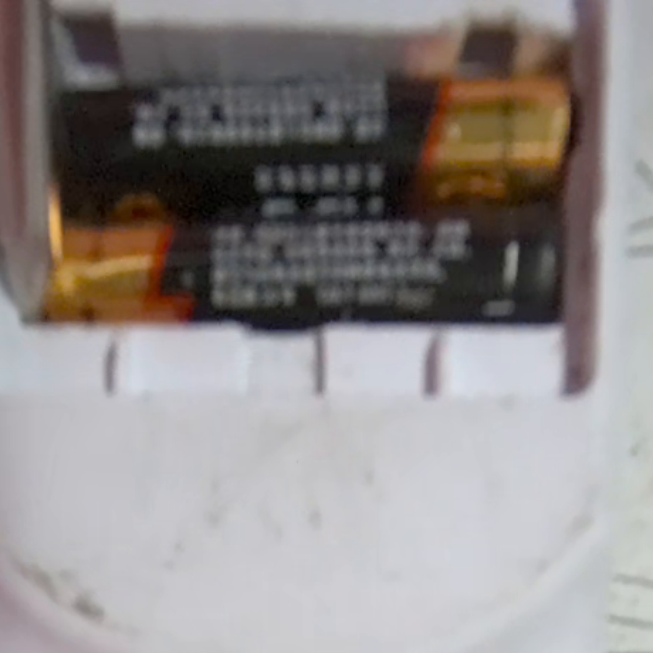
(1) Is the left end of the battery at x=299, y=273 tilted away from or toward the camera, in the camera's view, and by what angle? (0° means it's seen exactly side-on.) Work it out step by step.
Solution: Ends: left x=40, y=284; right x=563, y=261
Axis, right to left (right, down, forward): [-1.00, 0.02, -0.04]
Result: toward by 1°
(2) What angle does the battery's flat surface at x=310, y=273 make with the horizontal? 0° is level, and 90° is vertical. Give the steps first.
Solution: Normal (right, down, forward): [0.02, -0.55, -0.84]
Up: [0.03, -0.41, -0.91]
Result: 9°
